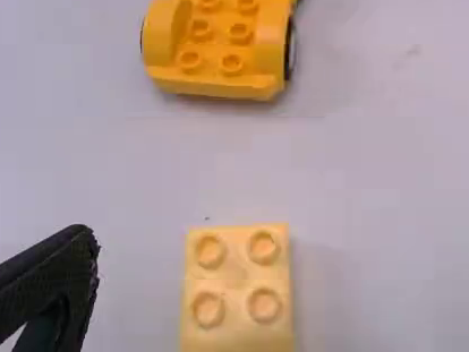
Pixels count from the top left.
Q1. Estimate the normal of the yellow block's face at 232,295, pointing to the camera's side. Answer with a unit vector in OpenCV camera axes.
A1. [-0.08, -0.45, -0.89]

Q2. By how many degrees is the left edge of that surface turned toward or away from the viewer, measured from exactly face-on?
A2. 5 degrees away

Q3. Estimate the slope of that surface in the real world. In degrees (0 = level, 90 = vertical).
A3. 6 degrees

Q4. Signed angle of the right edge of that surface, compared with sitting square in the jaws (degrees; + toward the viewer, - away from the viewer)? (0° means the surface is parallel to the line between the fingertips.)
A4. -4

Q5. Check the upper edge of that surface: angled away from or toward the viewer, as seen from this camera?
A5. away

